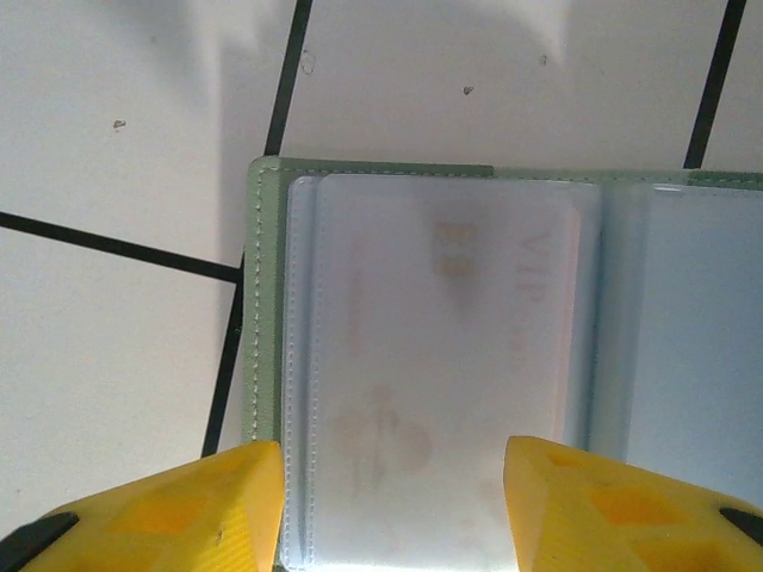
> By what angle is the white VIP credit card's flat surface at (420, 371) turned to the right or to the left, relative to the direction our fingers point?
5 degrees to the left.
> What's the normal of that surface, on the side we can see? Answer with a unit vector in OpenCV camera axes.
(-0.10, 0.04, -0.99)
